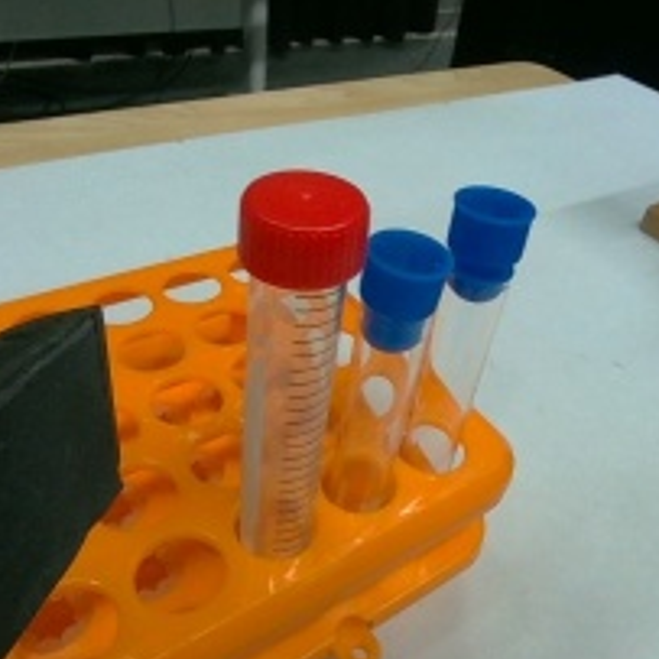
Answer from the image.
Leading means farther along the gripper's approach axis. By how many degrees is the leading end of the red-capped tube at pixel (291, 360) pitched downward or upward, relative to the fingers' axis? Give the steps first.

Ends: lower (276, 557); upper (307, 170)
Axis, upper to lower (right, down, forward): [-0.09, 0.78, 0.61]
Fingers: [0.08, -0.33, 0.94]
Result: 72 deg down

